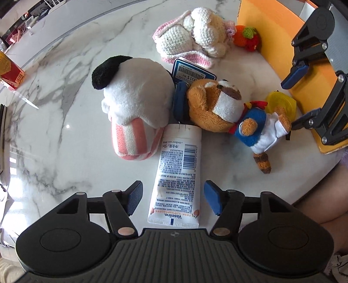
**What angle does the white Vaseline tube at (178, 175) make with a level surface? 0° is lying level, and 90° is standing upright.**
3 degrees

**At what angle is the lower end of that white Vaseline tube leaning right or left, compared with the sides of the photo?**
Left by 5 degrees

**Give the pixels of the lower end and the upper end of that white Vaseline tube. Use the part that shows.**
(174, 226) and (182, 124)

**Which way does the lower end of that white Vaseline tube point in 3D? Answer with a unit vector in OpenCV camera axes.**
x=-0.08, y=0.96, z=-0.25

